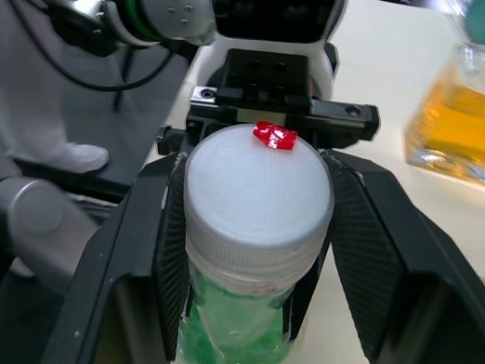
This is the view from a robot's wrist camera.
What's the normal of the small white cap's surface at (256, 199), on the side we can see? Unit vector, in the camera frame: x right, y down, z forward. [0.07, -0.60, -0.80]
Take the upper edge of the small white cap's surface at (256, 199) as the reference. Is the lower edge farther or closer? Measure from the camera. closer
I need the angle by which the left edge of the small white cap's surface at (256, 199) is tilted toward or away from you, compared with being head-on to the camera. 7° toward
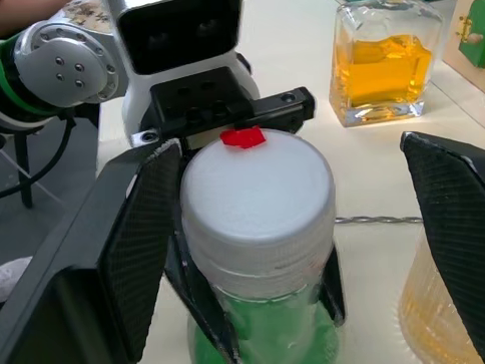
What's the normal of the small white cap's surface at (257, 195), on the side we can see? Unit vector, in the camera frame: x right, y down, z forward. [-0.10, -0.61, -0.79]
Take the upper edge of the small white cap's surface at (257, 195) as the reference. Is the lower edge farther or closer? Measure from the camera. closer
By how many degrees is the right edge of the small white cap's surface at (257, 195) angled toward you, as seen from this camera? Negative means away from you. 5
